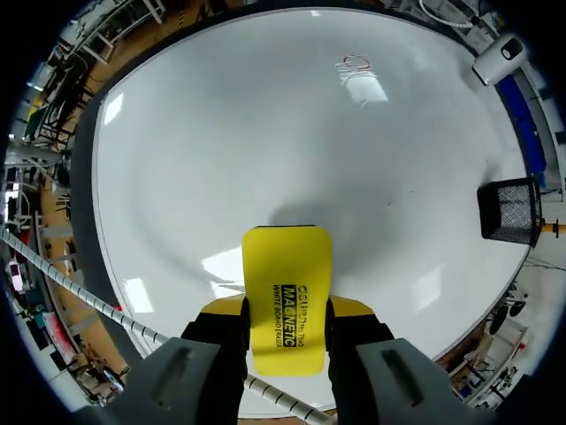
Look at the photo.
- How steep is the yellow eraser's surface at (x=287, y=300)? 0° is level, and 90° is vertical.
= 4 degrees
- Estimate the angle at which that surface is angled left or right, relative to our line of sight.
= 0 degrees
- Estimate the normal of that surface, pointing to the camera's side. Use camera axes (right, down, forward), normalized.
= (-0.03, -0.08, -1.00)
